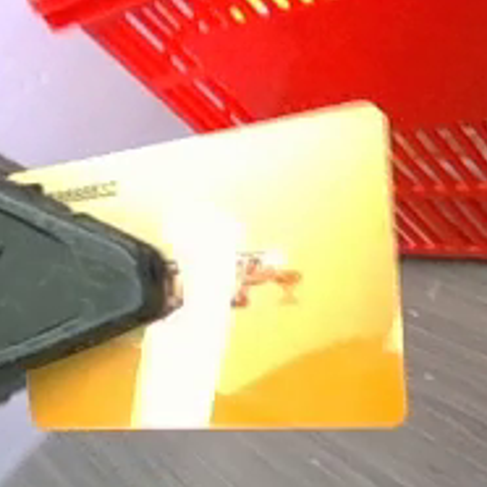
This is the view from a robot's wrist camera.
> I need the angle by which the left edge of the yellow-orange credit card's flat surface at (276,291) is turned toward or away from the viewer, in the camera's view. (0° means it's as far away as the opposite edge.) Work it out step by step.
Normal (right, down, forward): [-0.50, -0.01, -0.87]
Result: 28° away
